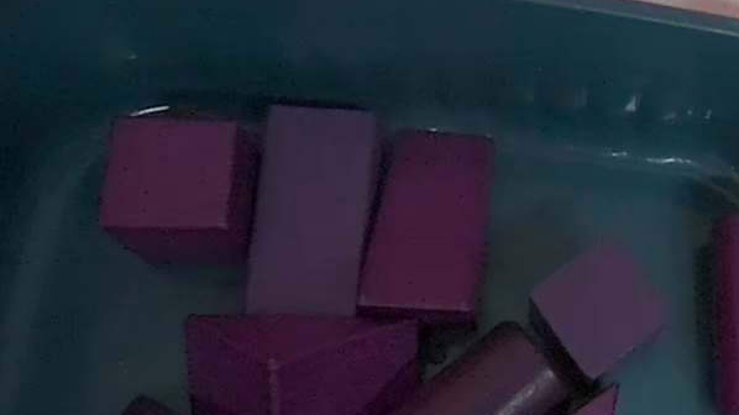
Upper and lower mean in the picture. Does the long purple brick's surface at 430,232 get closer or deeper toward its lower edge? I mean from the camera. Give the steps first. Normal (right, down, forward): [-0.11, -0.57, -0.82]
Result: Closer
